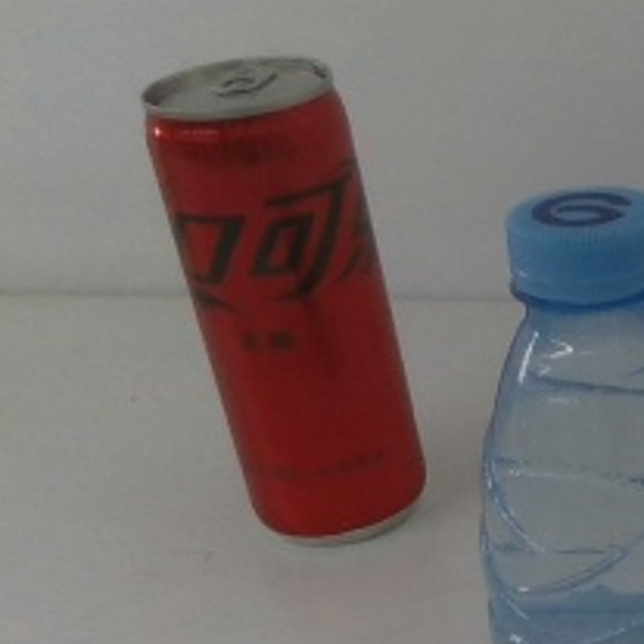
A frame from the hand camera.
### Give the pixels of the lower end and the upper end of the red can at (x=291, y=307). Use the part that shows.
(x=355, y=538) and (x=222, y=62)

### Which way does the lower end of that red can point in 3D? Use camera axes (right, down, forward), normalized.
(0.21, 0.89, 0.41)

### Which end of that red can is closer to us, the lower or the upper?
upper

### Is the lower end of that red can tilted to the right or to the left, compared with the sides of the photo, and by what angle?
16° right

